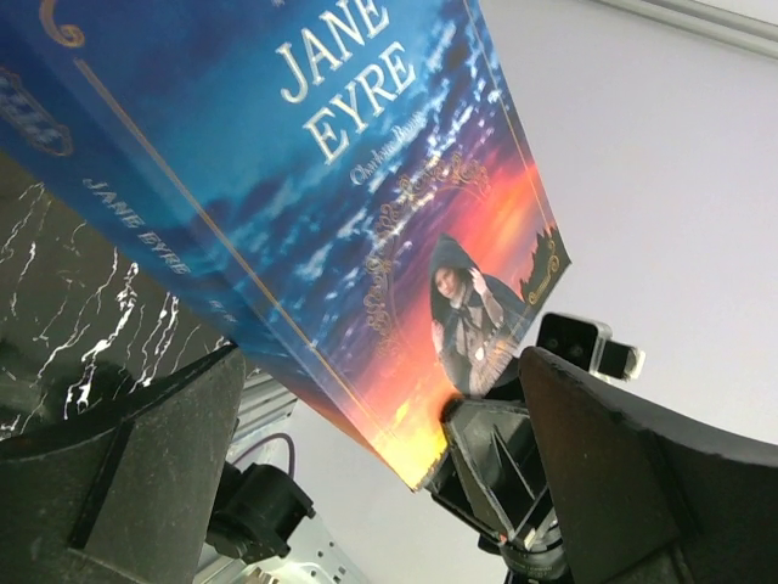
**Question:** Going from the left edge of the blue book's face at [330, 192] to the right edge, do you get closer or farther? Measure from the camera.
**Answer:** farther

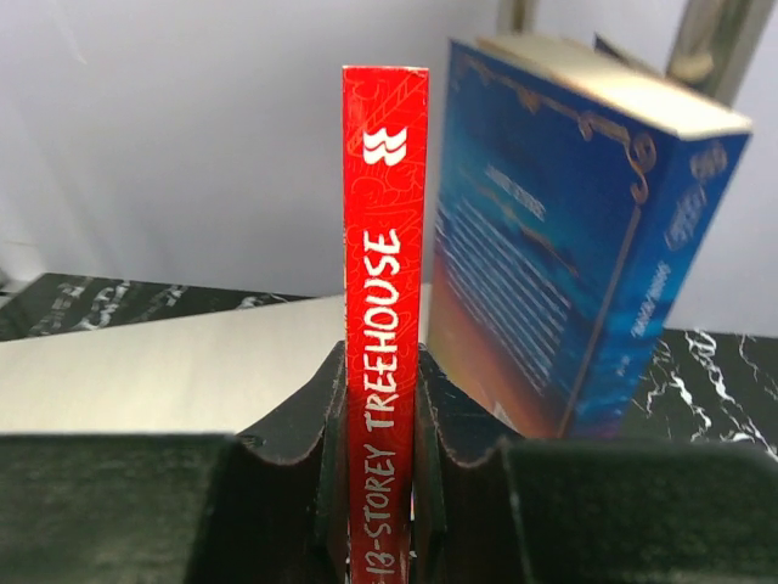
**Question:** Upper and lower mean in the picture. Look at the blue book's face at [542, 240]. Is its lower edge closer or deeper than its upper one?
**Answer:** deeper

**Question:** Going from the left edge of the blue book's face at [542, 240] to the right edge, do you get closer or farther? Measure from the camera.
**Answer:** closer

